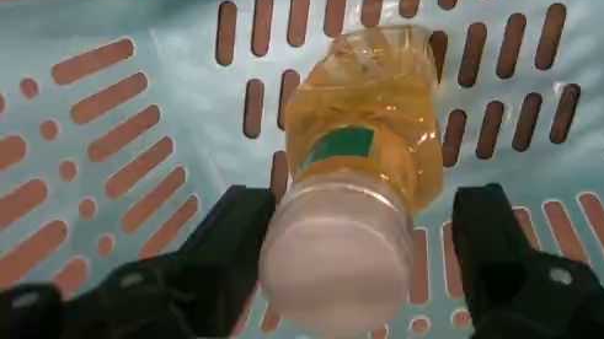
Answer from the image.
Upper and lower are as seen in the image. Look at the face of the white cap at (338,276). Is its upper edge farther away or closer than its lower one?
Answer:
closer
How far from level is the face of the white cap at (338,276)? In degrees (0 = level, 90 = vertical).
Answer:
1 degree
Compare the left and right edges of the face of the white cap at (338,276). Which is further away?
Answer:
left
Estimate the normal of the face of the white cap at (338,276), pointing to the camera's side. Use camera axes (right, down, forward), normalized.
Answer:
x=-0.21, y=0.48, z=-0.85
